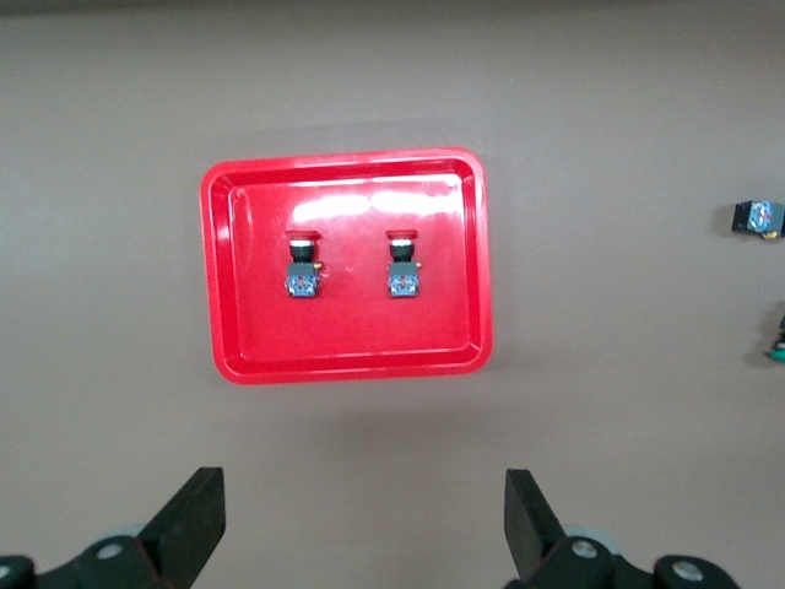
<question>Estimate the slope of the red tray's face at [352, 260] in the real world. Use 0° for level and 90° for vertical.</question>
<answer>0 deg</answer>
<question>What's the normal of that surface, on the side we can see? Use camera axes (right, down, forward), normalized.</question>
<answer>x=-0.03, y=0.07, z=-1.00</answer>
